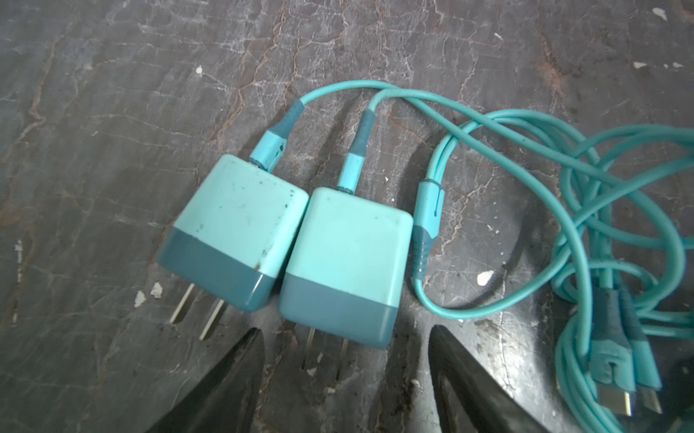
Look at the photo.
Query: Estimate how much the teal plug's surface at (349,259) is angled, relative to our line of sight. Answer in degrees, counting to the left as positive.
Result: -1
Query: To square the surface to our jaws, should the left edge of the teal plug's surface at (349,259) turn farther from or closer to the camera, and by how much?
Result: 0 degrees
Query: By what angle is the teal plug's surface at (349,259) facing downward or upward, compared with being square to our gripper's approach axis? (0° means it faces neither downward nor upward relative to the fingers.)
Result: upward by 41 degrees
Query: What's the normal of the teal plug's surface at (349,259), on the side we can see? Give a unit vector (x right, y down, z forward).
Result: [0.00, -0.20, -0.98]
